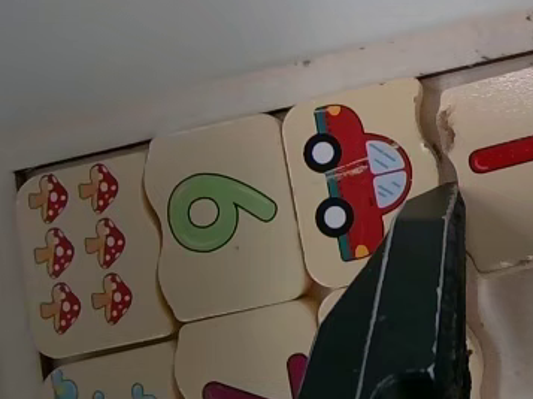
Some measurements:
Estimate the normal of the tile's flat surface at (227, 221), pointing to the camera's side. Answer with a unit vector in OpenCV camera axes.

x=-0.40, y=-0.02, z=-0.91

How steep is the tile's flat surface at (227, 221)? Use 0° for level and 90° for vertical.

2°

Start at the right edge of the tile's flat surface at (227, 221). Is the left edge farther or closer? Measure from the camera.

Farther

